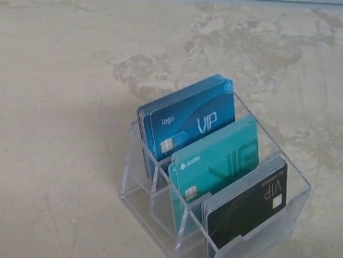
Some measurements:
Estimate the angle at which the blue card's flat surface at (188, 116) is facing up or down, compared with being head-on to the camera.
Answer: Down by 3°.
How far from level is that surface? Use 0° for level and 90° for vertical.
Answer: 47°.
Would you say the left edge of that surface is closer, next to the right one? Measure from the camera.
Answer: Yes.
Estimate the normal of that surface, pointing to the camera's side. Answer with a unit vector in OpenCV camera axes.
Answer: [0.72, 0.06, -0.69]
